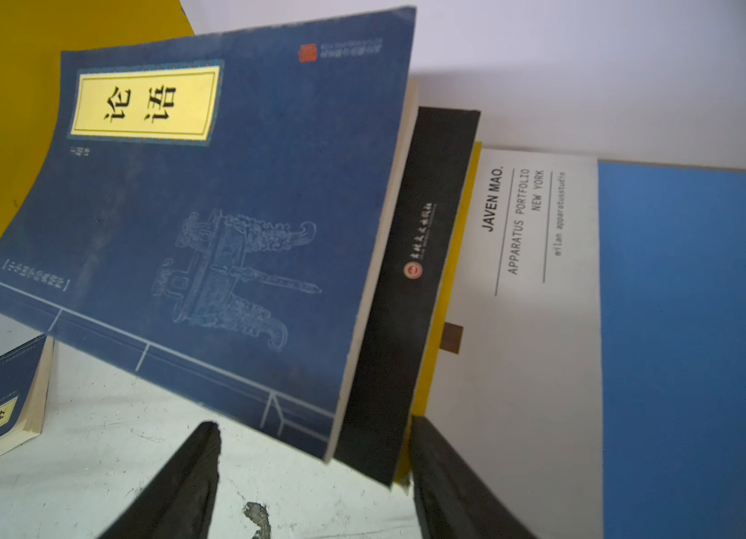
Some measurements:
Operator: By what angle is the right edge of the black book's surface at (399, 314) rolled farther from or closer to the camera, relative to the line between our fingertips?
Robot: closer to the camera by 15°
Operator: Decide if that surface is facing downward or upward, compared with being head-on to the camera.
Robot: upward
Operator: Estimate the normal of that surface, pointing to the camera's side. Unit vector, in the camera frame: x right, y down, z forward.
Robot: [-0.06, -0.43, -0.90]
